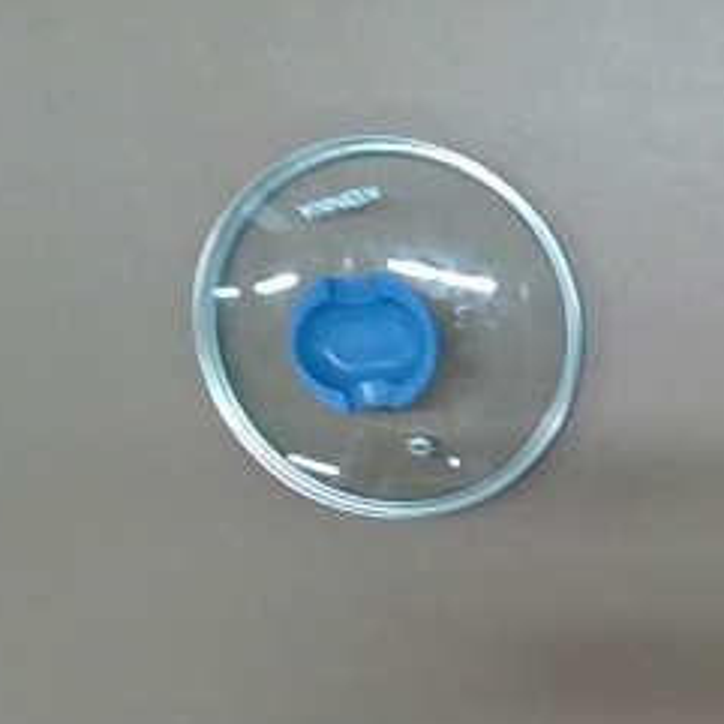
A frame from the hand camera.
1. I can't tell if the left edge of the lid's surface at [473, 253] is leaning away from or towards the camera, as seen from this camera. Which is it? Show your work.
Normal (right, down, forward): (-0.29, 0.10, -0.95)
Result: Away
